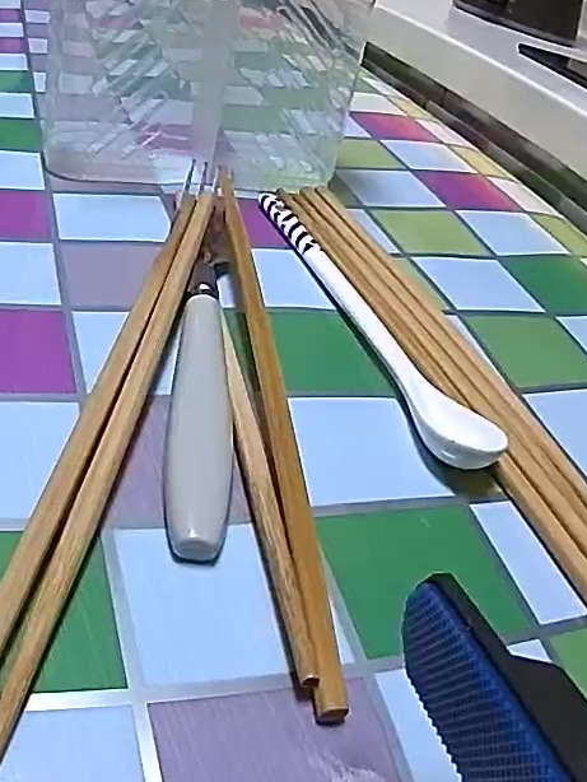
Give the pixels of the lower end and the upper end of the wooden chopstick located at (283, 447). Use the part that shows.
(335, 721) and (219, 173)
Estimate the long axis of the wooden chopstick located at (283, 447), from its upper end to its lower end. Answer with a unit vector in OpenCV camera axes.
x=0.17, y=0.66, z=-0.73
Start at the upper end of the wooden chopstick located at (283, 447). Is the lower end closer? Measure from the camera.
yes
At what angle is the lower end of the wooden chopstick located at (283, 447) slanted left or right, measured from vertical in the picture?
12 degrees right
